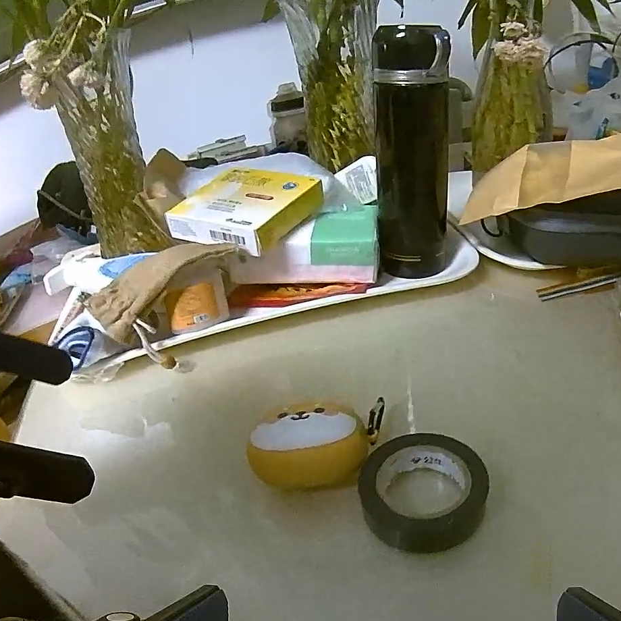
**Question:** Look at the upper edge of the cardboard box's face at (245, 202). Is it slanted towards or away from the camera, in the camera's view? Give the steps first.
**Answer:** Normal (right, down, forward): x=-0.12, y=-0.74, z=-0.66
Result: Away from the camera

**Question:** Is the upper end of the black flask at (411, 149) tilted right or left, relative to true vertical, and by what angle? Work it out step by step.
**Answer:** Ends: upper (407, 24); lower (414, 277)
Axis, lower to upper (right, down, forward): x=-0.14, y=-0.85, z=-0.52
Up: x=-0.16, y=-0.84, z=-0.52
Result: Right by 1°

